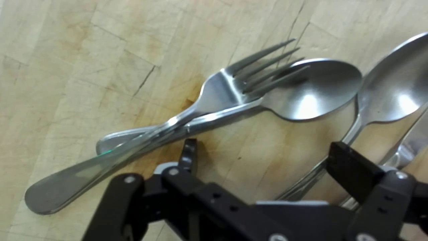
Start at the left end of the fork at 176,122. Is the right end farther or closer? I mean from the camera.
closer

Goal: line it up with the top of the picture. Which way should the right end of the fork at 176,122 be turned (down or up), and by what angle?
turn it 30 deg down

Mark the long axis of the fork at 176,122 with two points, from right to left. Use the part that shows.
300,51 and 28,207

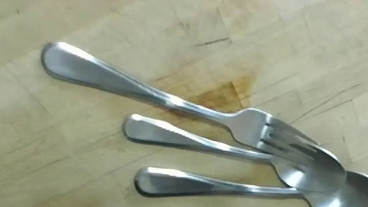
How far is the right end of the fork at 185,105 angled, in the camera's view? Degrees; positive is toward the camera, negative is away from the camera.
-1

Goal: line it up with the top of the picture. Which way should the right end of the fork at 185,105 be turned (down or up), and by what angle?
turn it 19 deg up

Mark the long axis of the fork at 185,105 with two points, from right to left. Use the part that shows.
314,150 and 40,55

